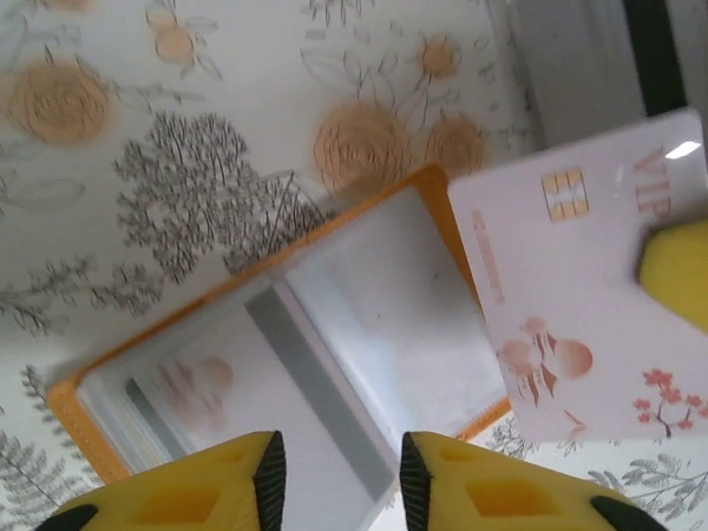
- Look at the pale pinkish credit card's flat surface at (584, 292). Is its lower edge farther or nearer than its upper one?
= Farther.
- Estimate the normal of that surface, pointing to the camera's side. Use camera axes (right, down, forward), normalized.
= (-0.30, 0.37, -0.88)
